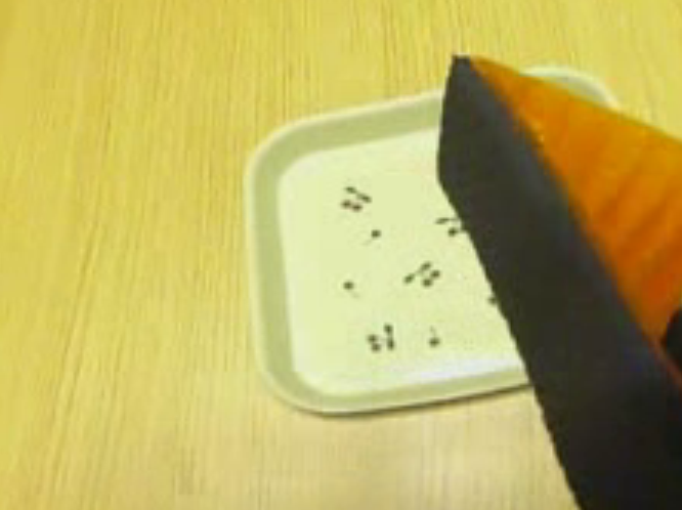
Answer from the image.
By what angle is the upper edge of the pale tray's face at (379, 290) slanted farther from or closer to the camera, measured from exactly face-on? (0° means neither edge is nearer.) farther by 15 degrees
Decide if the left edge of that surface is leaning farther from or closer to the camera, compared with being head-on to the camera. farther
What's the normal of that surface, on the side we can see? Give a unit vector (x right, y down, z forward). [-0.23, -0.29, -0.93]
